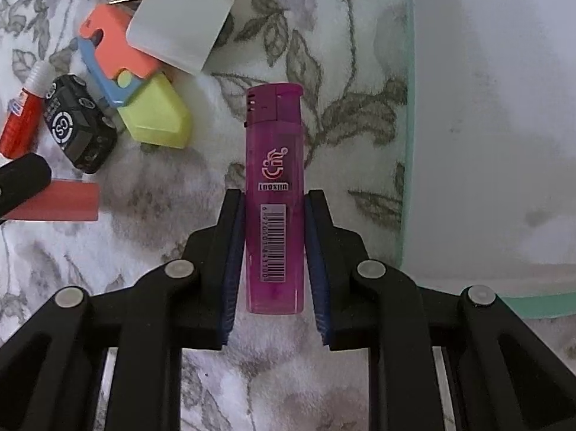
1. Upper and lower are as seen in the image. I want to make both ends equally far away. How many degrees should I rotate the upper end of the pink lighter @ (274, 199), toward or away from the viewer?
Turn it 5° toward the viewer
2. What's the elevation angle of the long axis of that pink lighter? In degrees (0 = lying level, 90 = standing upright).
4°
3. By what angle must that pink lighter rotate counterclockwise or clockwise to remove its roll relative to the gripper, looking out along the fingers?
0°
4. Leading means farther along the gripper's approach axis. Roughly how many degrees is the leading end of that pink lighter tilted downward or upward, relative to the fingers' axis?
55° up
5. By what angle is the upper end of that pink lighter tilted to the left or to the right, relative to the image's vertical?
0°
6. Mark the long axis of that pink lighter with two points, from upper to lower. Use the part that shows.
(273, 83) and (274, 314)
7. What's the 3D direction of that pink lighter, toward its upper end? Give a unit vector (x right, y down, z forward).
[-0.01, -1.00, 0.04]
